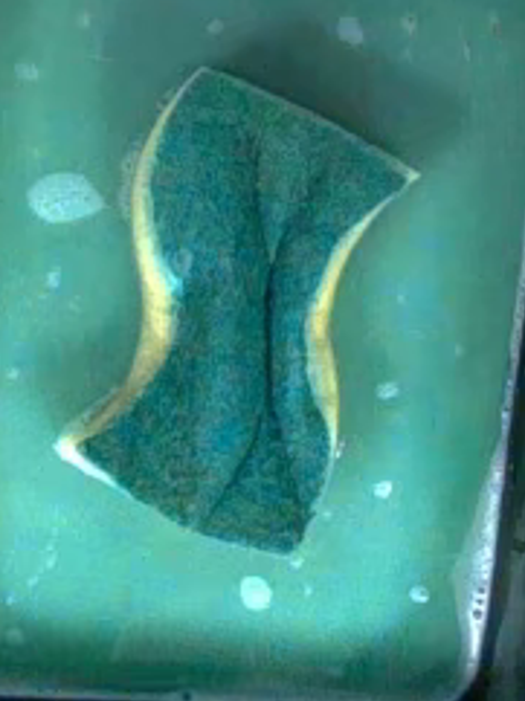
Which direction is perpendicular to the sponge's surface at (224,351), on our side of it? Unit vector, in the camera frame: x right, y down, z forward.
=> (0.02, 0.09, -1.00)
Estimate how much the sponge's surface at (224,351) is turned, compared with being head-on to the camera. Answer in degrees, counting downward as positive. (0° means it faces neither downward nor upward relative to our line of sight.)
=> 5
